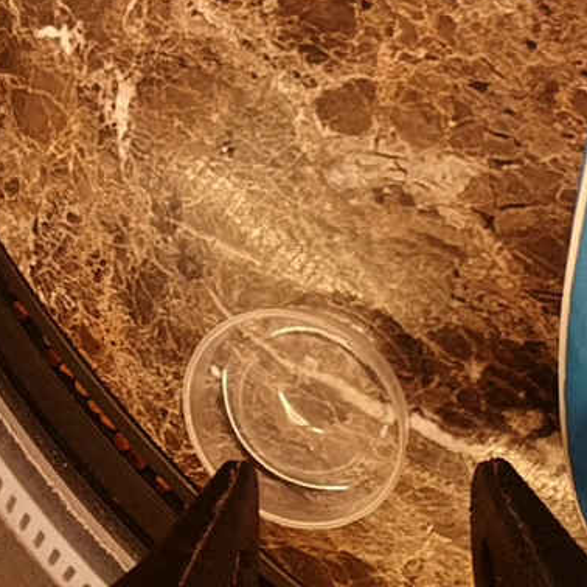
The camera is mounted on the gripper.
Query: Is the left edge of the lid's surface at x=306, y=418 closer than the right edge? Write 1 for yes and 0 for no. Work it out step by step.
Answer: Normal (right, down, forward): [-0.39, 0.16, -0.91]
Result: 0
